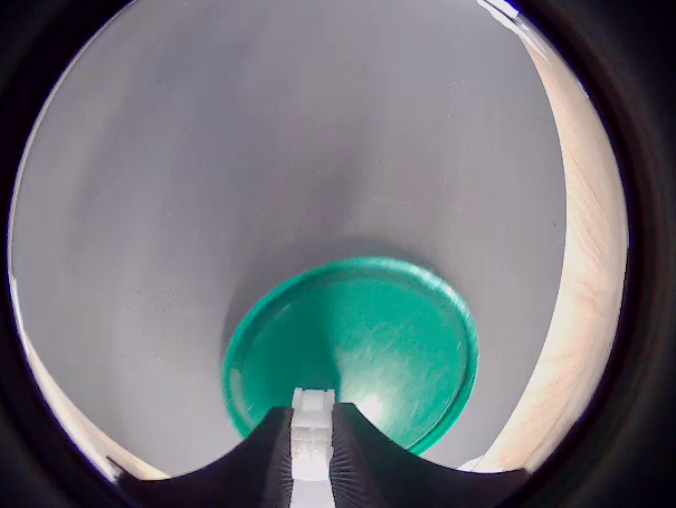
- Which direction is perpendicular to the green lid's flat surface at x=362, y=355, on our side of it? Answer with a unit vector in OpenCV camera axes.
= (0.12, 0.02, -0.99)
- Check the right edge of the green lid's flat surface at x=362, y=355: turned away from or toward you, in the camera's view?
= Away.
